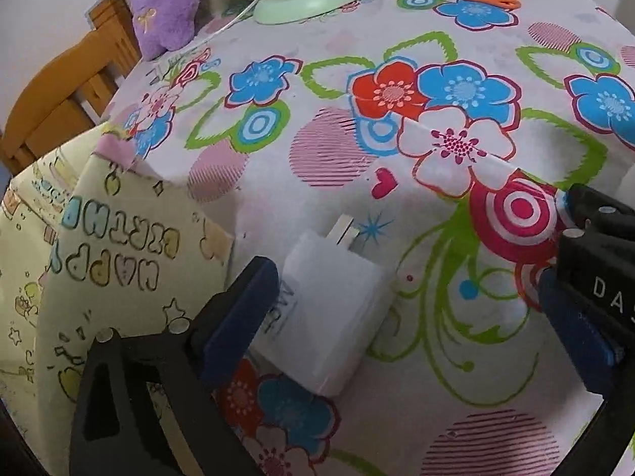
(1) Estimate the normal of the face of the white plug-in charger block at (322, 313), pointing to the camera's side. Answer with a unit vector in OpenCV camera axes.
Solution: [-0.29, -0.40, -0.87]
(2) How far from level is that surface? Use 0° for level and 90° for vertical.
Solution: 3 deg
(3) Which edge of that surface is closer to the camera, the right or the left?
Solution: right
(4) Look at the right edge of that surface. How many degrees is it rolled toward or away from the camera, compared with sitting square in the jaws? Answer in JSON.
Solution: {"direction": "toward", "degrees": 4}
